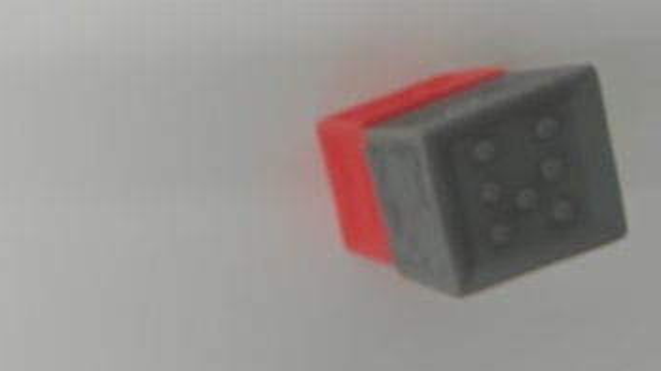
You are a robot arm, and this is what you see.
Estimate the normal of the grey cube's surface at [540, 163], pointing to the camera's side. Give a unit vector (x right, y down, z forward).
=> x=0.30, y=0.04, z=-0.95
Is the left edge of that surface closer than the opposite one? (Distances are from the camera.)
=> Yes
